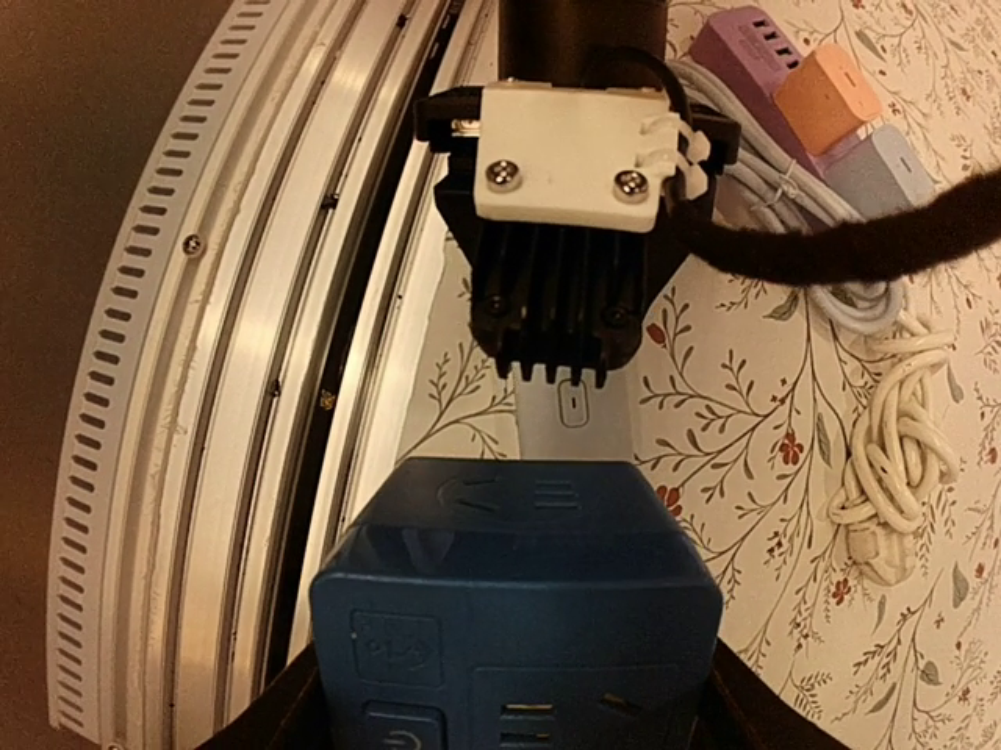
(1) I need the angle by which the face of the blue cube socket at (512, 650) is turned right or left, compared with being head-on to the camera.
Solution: 0 degrees
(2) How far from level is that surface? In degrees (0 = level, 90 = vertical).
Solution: 12 degrees
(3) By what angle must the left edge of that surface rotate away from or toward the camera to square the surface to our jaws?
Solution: turn it 1 degree toward the camera
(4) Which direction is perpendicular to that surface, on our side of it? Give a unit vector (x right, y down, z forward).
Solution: (-0.03, 0.07, -1.00)
